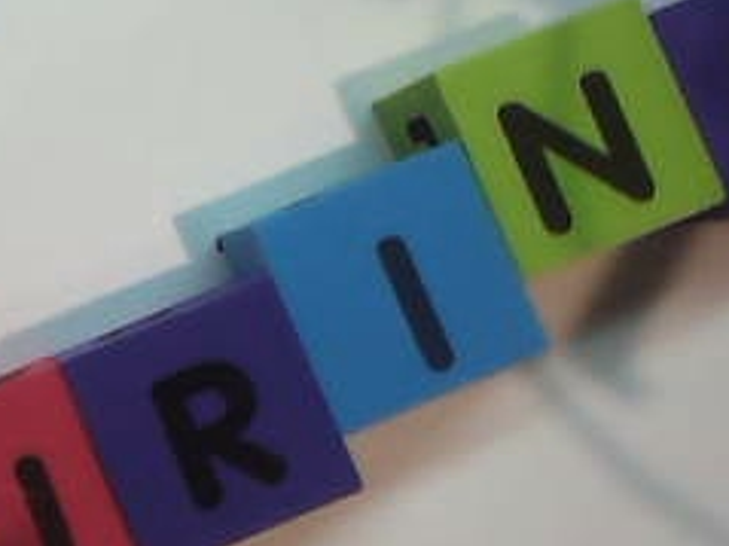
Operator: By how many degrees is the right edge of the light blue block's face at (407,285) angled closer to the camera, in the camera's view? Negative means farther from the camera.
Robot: -15
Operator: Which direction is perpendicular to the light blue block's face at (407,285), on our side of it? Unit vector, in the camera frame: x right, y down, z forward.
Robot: (0.24, -0.01, -0.97)
